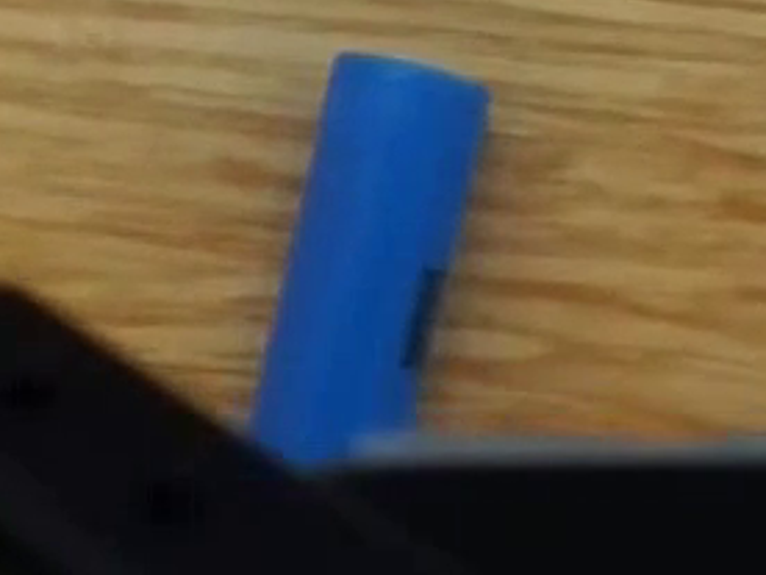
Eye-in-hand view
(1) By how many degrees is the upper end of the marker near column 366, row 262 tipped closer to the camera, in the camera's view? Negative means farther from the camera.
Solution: -1
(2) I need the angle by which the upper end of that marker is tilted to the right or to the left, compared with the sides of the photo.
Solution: right by 16 deg
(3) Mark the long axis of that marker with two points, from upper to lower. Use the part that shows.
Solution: column 423, row 62 and column 306, row 470
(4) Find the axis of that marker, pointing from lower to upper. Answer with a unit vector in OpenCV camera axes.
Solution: x=0.29, y=-0.96, z=0.01
